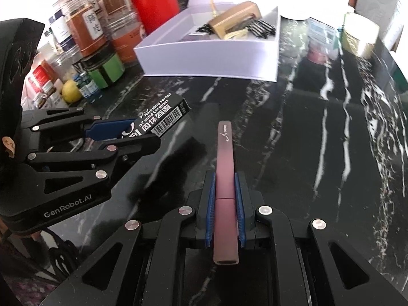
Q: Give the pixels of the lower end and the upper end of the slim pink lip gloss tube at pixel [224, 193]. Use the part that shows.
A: [225, 264] and [224, 121]
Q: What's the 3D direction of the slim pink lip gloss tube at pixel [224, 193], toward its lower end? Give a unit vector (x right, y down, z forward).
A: x=-0.07, y=0.81, z=-0.58
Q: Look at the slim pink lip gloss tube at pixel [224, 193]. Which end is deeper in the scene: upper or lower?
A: upper
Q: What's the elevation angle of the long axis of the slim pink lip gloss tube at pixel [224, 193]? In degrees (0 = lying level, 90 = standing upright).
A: 7 deg
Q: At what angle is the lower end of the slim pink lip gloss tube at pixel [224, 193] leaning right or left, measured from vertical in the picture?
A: 0 deg
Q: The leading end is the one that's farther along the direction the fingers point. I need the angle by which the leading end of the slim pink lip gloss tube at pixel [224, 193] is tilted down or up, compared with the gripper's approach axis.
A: 32 deg up
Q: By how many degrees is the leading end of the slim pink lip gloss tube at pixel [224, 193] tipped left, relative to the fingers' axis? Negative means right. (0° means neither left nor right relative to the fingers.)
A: 0
